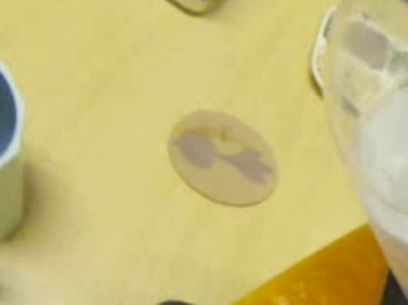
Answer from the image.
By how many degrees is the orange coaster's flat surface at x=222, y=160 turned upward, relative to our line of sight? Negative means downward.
34
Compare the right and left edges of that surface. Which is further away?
Right.
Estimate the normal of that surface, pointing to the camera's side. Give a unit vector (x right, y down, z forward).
(0.33, -0.53, -0.78)
